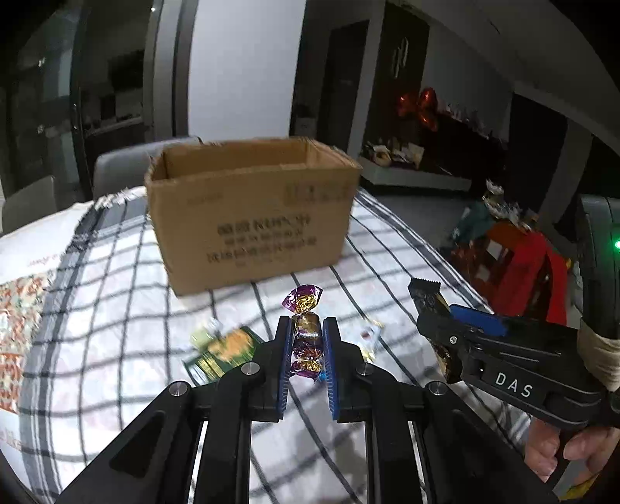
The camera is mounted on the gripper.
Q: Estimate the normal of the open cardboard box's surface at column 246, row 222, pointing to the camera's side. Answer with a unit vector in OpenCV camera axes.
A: (0.41, 0.62, -0.67)
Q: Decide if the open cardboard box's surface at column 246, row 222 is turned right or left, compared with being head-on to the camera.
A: right
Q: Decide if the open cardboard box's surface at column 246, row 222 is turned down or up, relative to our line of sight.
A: down
